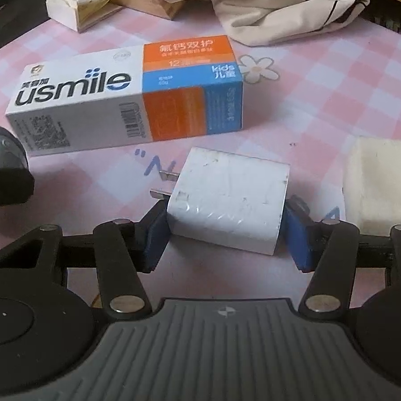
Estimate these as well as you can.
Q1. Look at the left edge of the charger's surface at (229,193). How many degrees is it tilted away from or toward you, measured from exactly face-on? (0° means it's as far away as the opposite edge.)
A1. Away from me by 1 degree.

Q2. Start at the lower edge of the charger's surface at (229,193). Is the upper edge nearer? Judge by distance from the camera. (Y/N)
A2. N

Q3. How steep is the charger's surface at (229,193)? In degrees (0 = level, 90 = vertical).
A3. 1 degree.

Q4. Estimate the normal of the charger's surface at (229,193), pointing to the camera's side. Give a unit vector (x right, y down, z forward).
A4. [-0.09, -0.51, -0.85]

